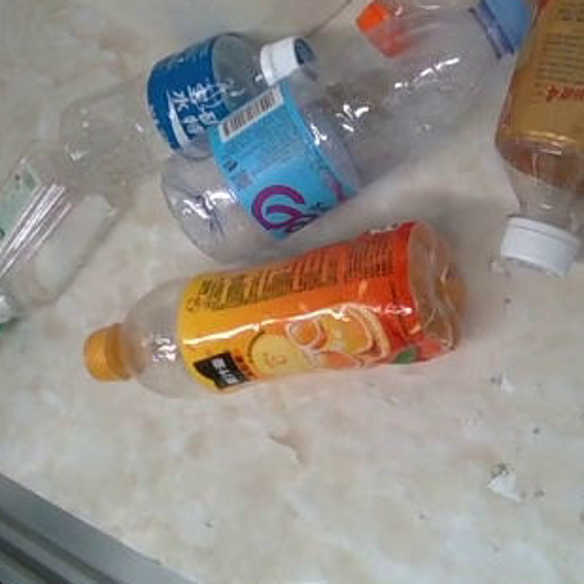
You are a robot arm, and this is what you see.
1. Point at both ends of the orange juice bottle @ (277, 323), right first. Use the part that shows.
(462, 284) and (86, 364)
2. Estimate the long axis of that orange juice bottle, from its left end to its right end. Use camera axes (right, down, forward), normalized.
[0.84, -0.20, -0.50]
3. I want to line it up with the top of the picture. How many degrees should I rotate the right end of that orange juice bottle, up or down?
Turn it 12 deg down
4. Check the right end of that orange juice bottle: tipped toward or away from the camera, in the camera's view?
Toward
